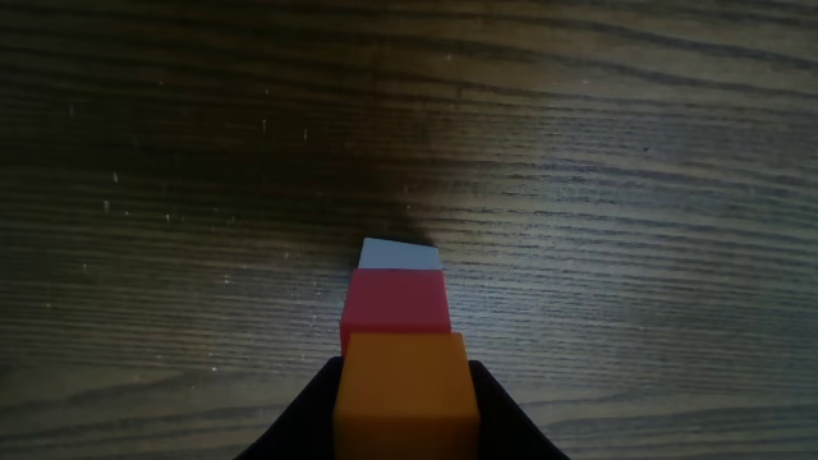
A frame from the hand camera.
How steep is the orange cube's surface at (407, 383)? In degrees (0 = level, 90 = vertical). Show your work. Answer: Normal (right, down, forward): x=-0.02, y=-0.89, z=-0.46
Up: x=0.02, y=0.36, z=-0.93
Result: 84 degrees
